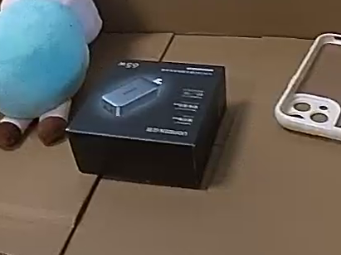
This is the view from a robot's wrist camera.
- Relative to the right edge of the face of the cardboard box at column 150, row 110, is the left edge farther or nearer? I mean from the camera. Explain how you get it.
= Normal (right, down, forward): (-0.14, -0.75, -0.65)
Result: farther
